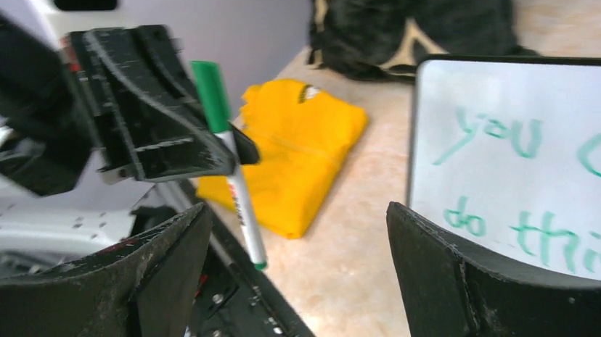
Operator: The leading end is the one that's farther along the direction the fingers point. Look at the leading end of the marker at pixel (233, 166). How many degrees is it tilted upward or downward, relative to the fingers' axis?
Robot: 59° up
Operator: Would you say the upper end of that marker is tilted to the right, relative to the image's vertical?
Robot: no
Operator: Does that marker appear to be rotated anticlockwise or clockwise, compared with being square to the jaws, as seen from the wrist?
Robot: anticlockwise
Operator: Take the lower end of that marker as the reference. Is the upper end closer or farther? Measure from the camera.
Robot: closer
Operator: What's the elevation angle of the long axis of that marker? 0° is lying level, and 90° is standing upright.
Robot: 54°
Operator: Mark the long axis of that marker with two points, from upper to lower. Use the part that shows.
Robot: (204, 59) and (261, 270)
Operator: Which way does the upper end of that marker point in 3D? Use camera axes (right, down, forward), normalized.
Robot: (-0.18, -0.93, -0.32)
